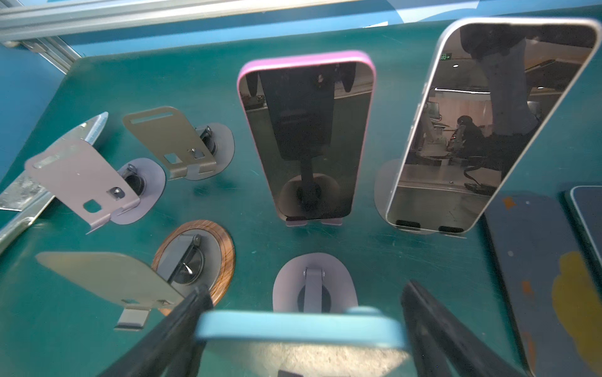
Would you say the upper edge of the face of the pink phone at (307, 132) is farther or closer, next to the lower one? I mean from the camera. closer
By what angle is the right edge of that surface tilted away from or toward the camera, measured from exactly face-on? 2° away from the camera
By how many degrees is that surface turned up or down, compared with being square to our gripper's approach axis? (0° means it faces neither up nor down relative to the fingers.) 23° down
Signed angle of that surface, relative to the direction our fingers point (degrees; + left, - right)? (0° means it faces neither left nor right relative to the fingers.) -1
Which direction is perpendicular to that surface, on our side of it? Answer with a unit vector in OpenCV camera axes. [0.01, 0.81, -0.59]
